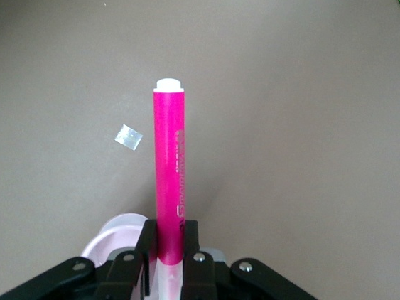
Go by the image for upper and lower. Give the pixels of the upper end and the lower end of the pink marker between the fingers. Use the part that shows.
(168, 78) and (171, 299)
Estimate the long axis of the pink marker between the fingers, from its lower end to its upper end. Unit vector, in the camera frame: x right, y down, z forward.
(0.01, -0.97, -0.22)
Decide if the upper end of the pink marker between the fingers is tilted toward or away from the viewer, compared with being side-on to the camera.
toward the viewer
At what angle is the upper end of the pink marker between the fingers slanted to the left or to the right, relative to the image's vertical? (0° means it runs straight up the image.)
to the left by 1°
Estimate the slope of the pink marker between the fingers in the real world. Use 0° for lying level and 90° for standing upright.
16°
